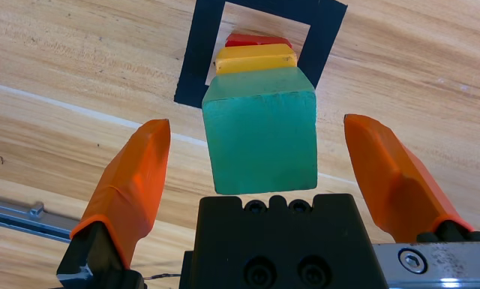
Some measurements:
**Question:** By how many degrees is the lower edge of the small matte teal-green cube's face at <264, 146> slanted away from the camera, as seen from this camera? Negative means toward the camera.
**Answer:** 24

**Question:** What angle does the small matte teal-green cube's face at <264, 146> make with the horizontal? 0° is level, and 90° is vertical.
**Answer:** 4°

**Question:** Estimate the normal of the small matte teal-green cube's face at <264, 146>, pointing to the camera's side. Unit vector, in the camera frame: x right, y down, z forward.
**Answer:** x=0.00, y=0.40, z=-0.92

